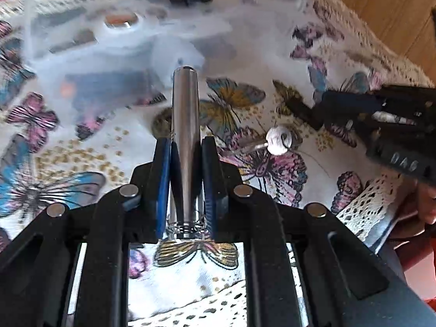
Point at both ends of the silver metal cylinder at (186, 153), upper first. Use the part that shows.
(185, 67) and (187, 238)
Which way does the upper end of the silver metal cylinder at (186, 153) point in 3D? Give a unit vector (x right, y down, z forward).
(-0.08, -0.92, 0.39)
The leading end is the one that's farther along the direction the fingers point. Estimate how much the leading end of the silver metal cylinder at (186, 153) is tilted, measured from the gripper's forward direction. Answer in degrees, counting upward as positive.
33
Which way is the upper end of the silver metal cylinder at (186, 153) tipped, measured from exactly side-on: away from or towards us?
away
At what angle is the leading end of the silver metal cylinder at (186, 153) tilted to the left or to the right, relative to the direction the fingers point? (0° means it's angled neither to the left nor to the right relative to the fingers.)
0 deg
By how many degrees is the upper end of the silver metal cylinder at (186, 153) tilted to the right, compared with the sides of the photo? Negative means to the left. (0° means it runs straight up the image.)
-1
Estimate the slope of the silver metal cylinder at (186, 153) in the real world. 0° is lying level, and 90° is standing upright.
0 deg
